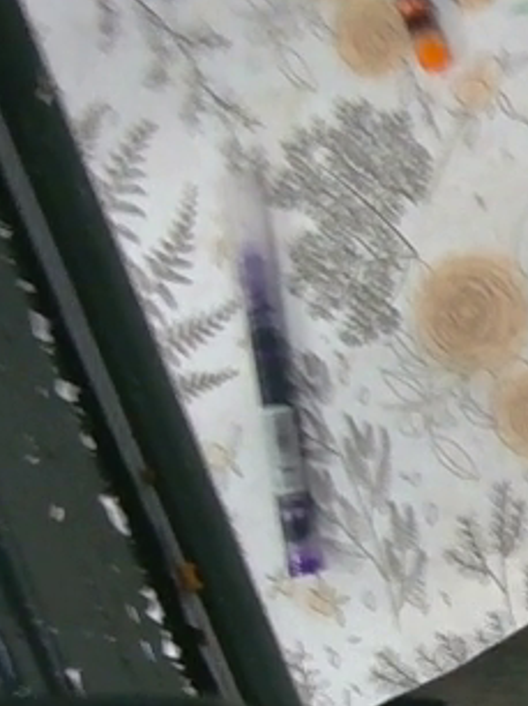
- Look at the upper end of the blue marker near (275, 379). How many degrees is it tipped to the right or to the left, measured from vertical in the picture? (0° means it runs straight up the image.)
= 8 degrees to the left.
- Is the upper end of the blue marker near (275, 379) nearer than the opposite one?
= No.
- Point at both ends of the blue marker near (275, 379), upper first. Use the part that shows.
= (246, 176) and (305, 575)
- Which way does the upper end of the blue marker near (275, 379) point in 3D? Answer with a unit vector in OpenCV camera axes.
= x=-0.12, y=-0.97, z=0.22
